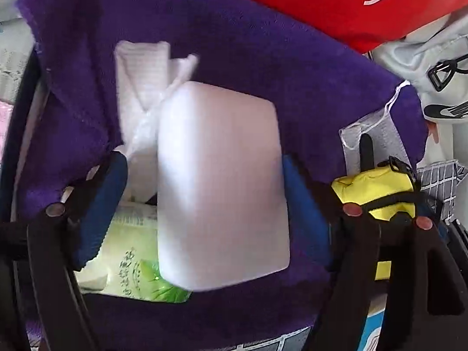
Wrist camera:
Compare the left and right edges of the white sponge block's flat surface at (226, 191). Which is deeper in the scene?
the right edge
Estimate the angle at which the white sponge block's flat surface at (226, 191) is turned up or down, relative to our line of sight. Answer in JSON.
{"direction": "none", "degrees": 0}
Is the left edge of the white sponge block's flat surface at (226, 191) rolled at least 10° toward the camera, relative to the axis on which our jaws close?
yes
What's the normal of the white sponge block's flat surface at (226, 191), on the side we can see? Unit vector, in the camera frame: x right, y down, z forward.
(0.52, -0.05, -0.85)
